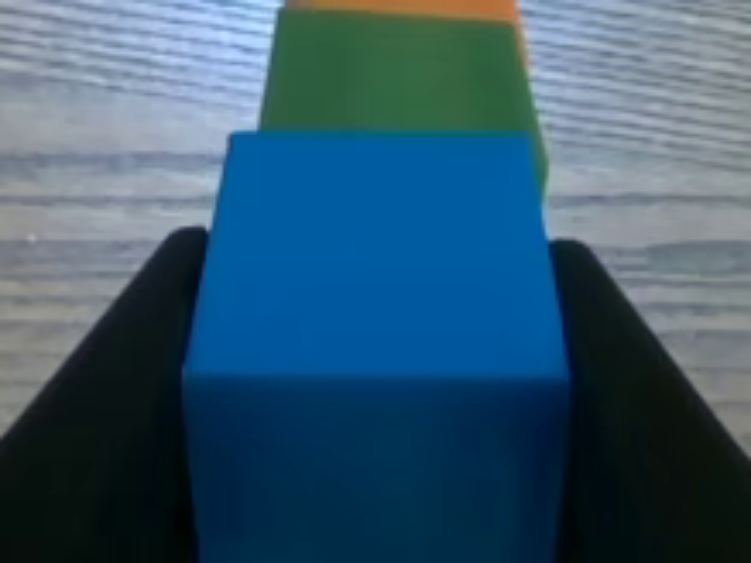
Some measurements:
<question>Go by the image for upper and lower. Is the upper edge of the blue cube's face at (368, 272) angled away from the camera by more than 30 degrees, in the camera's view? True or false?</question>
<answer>true</answer>
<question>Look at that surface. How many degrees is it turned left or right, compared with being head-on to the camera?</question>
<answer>2 degrees right</answer>
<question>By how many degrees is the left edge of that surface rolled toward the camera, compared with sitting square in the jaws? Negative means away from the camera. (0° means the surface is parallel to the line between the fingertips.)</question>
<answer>4</answer>
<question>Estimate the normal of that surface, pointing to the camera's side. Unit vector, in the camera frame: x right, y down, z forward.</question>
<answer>[0.02, -0.67, -0.75]</answer>
